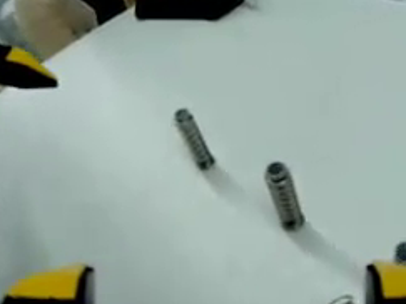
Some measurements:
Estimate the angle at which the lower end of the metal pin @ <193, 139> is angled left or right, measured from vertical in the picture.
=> right by 26 degrees
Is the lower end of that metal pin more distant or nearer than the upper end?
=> more distant
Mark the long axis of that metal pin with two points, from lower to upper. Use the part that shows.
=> <208, 168> and <179, 109>
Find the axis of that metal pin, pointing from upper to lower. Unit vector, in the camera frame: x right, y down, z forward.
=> x=0.34, y=0.69, z=0.64
